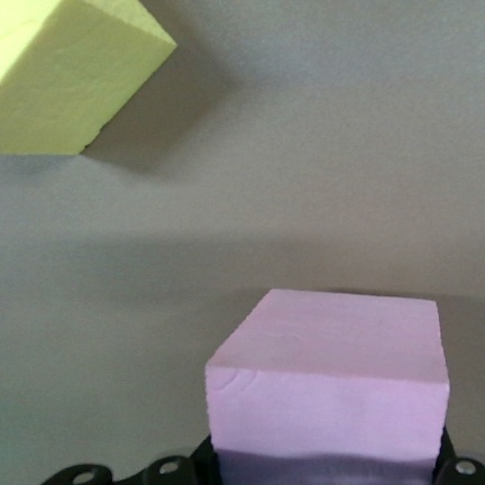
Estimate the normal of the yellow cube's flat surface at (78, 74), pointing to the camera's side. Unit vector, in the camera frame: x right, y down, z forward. x=0.66, y=0.75, z=-0.06
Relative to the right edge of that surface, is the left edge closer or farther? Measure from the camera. closer
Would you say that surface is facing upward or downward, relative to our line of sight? down
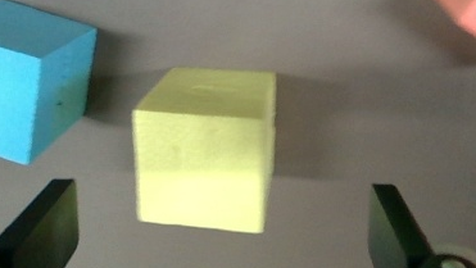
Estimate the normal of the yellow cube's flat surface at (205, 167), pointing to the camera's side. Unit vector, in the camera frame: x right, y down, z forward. x=-0.16, y=0.43, z=-0.89
